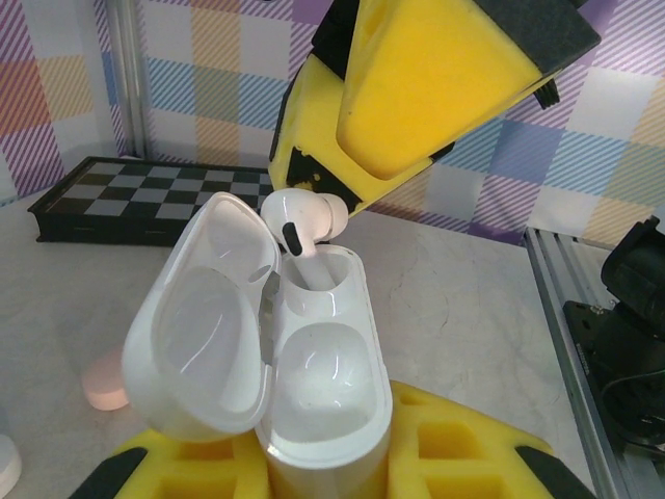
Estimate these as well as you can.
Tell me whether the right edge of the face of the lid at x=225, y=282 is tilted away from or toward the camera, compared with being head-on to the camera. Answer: Away from the camera.
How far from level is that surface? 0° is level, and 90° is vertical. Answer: 42°.
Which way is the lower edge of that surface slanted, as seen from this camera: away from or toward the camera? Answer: Toward the camera.
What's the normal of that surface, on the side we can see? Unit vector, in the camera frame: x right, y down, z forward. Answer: (0.76, -0.59, -0.28)
